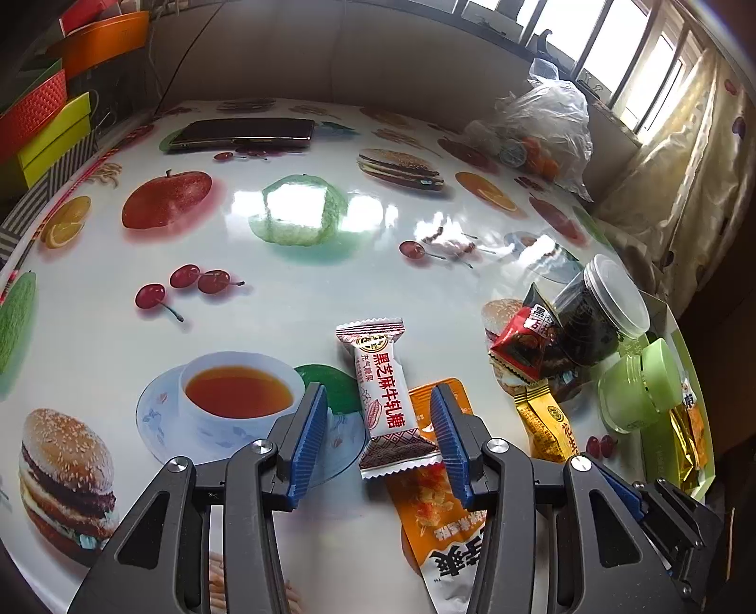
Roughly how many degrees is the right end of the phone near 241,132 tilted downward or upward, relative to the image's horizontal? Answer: Up by 2°
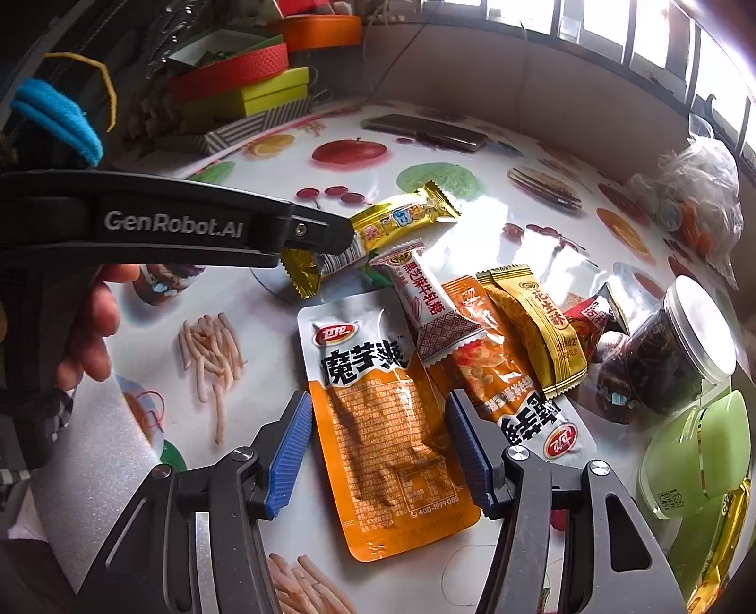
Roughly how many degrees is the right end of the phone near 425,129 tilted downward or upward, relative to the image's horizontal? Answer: Down by 12°
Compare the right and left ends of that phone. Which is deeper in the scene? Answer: Left
